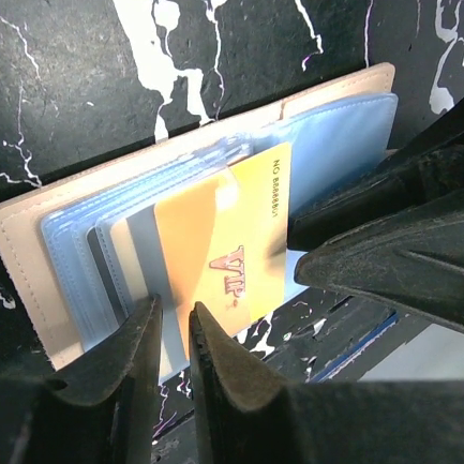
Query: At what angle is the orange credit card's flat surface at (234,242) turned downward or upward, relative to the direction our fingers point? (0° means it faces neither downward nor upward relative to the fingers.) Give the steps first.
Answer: Normal (right, down, forward): [0.61, 0.45, -0.65]
Fingers: [-0.08, -0.73, 0.68]
Result: 15 degrees upward
